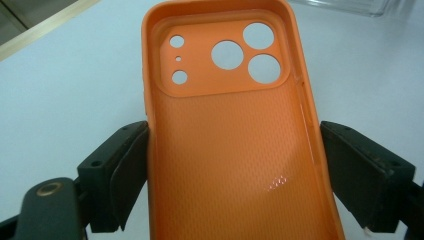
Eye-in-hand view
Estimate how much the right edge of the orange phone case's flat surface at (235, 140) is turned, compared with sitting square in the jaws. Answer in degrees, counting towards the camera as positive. 0
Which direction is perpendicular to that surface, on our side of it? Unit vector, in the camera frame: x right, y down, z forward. (-0.01, -0.22, -0.97)
